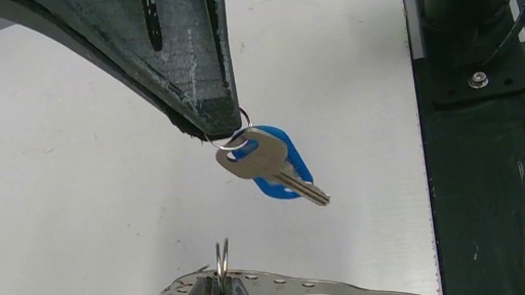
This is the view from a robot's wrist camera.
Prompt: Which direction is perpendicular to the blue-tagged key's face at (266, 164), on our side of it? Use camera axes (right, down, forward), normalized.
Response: [-0.03, 0.67, -0.74]

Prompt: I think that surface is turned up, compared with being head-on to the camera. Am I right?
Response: no

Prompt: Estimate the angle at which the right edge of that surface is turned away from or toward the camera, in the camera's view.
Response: toward the camera by 2°

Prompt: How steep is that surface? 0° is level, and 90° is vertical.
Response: 79°

